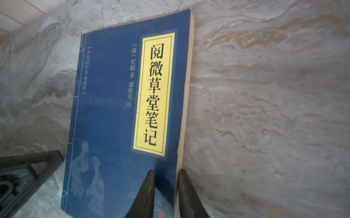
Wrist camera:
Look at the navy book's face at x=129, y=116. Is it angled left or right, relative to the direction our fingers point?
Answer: left
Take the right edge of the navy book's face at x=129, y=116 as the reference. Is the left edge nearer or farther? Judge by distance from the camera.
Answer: farther
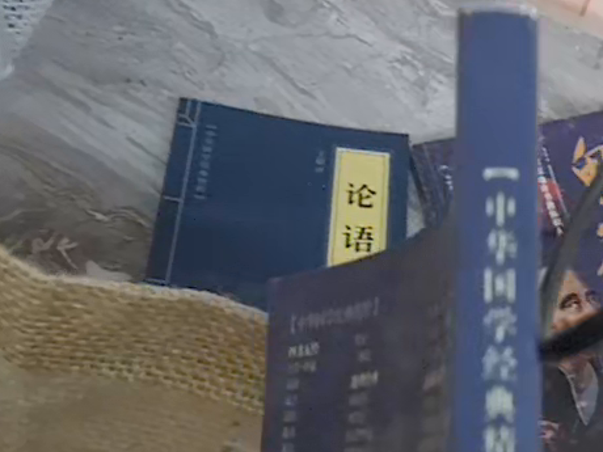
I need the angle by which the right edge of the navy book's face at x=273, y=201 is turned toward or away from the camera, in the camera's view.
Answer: 2 degrees away
